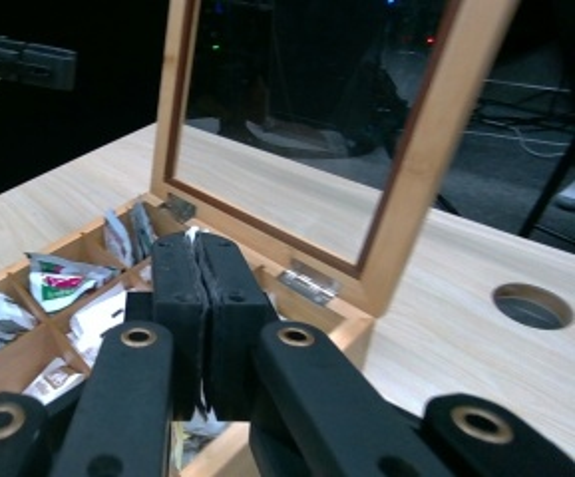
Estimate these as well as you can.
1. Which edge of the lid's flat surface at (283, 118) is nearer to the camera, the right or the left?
right
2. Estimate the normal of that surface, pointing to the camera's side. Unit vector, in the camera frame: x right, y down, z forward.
[-0.57, 0.21, -0.79]
